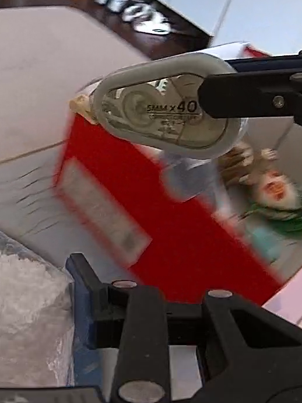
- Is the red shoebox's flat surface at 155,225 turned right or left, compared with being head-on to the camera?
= Left.
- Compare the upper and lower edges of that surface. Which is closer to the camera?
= Upper.
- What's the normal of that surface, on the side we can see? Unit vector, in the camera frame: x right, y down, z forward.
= (-0.62, 0.40, -0.68)
